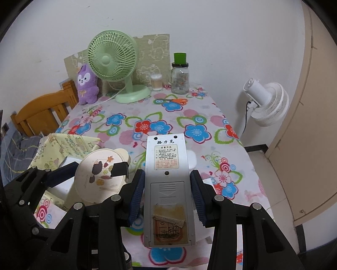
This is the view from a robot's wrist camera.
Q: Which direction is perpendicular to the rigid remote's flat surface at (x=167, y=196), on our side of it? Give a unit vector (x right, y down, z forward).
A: [-0.09, -0.66, -0.74]
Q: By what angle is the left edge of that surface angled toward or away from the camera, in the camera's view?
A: 6 deg away
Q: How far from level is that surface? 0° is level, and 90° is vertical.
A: 6 deg
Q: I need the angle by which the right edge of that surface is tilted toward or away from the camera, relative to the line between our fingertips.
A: 6 deg toward
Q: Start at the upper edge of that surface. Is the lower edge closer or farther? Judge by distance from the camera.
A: closer
